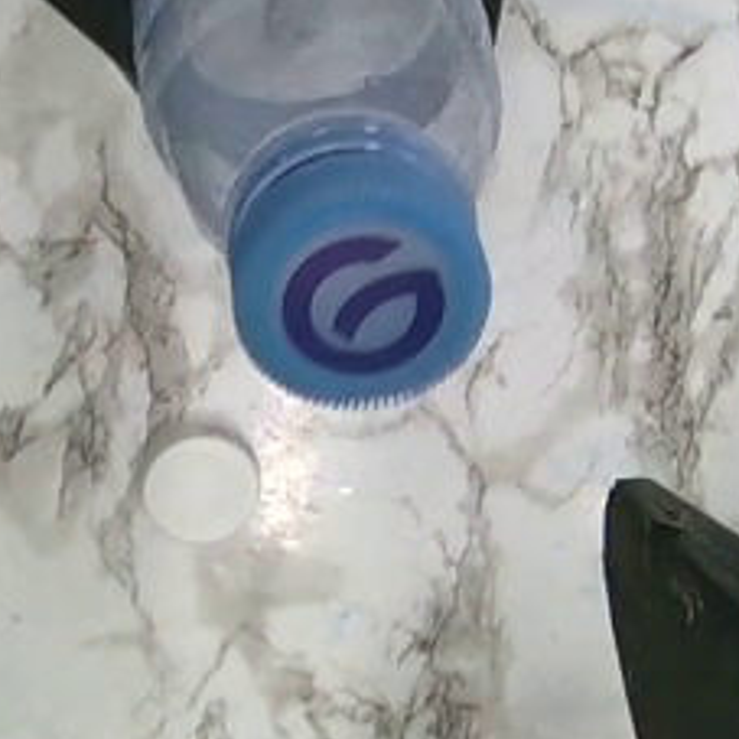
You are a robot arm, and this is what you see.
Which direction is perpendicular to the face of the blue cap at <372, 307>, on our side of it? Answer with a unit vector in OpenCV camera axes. x=0.11, y=0.56, z=-0.82
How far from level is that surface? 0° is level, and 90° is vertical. 14 degrees
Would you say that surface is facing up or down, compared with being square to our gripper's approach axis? up
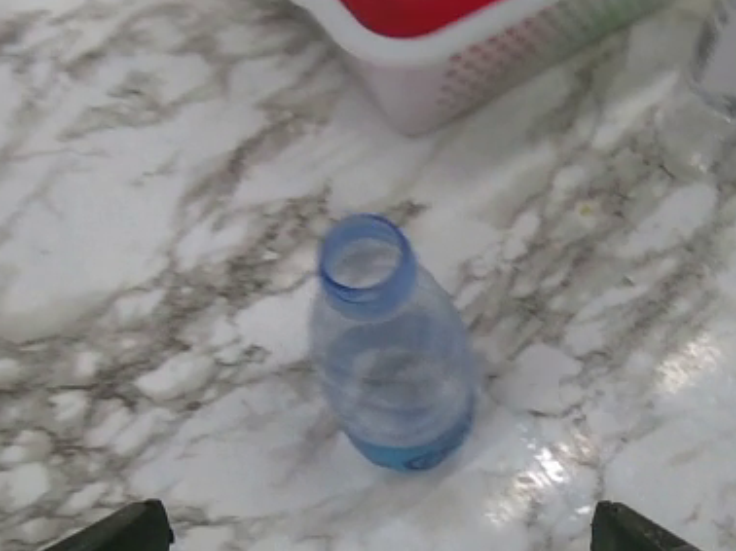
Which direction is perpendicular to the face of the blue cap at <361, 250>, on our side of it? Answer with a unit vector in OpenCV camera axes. x=-0.12, y=-0.48, z=-0.87
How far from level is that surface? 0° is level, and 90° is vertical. 4 degrees
